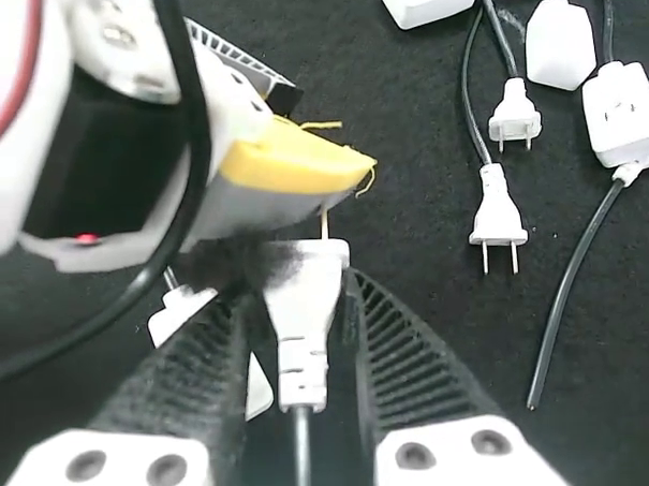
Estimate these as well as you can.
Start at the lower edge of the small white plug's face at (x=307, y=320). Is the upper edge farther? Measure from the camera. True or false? True
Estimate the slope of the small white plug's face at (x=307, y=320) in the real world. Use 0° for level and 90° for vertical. 6°
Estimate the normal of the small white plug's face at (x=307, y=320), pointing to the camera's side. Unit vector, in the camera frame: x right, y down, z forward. (0.01, -0.40, -0.92)
